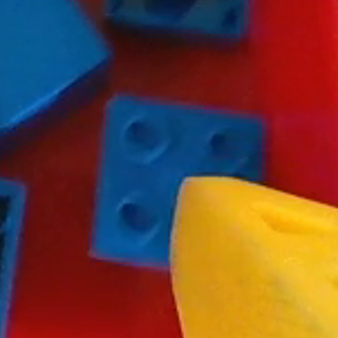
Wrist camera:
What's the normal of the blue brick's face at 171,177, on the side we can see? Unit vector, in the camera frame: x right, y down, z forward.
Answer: x=0.05, y=-0.06, z=-1.00
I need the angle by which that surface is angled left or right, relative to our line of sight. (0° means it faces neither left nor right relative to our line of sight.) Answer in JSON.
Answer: {"direction": "right", "degrees": 3}
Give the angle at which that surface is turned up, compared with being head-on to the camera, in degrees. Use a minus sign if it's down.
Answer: 3
